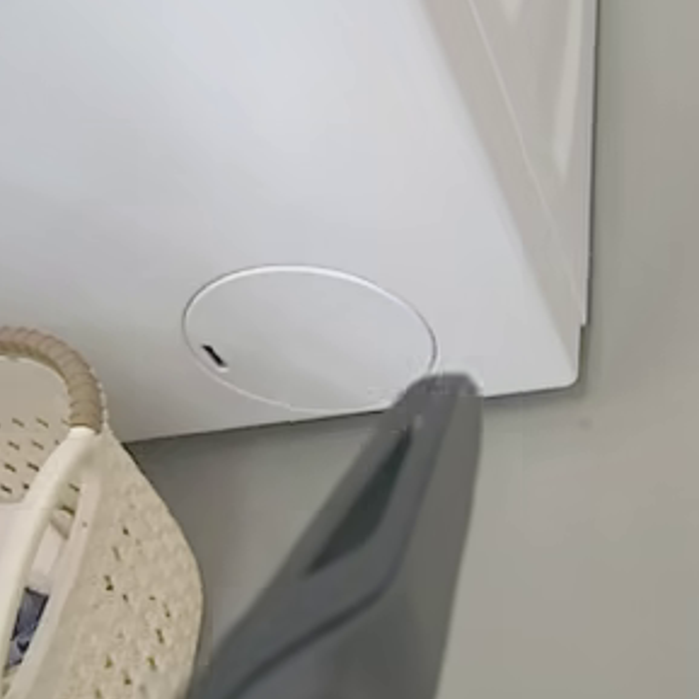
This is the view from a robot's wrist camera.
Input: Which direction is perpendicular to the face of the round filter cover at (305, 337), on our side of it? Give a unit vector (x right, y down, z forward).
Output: x=-0.15, y=0.81, z=-0.56
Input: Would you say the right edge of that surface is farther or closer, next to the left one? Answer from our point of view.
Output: Closer
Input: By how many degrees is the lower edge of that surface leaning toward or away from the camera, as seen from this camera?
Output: 55 deg away from the camera
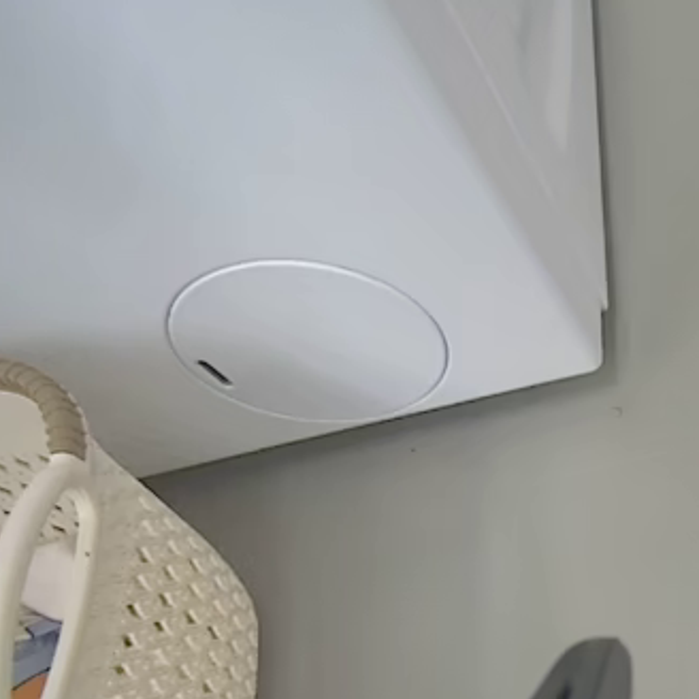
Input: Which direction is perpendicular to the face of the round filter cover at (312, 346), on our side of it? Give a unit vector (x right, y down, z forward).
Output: x=-0.09, y=0.81, z=-0.59
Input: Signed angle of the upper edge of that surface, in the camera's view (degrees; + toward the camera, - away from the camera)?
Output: 54
